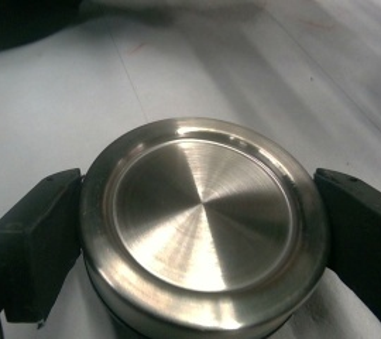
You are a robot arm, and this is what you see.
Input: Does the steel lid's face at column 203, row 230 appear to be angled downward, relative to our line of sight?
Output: No
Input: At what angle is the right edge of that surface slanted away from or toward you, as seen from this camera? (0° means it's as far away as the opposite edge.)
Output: 8° away
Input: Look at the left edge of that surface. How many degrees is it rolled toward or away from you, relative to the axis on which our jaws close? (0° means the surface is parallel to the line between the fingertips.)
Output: 1° toward
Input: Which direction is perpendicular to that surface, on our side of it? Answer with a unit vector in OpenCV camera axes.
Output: x=0.08, y=-0.61, z=-0.79
